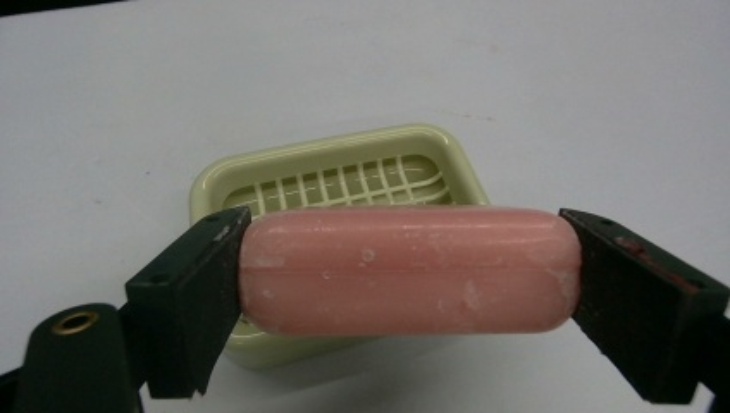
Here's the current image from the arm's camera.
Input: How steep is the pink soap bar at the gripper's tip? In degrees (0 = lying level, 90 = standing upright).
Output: 3 degrees
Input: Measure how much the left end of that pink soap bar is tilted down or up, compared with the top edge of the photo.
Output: 1 degree down
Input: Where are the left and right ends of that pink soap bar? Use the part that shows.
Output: <240, 285> and <582, 281>
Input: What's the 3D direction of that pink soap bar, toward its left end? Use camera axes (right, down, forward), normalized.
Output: [-1.00, 0.01, 0.00]
